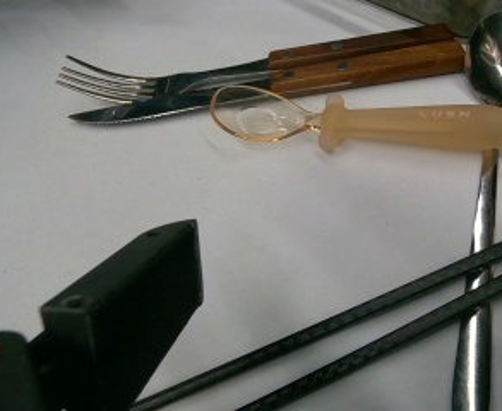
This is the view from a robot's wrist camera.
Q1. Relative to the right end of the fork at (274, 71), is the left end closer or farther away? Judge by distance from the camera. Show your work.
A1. Ends: left (63, 99); right (463, 48)
Axis, right to left (right, down, forward): (-0.94, 0.08, 0.34)
Result: Farther away

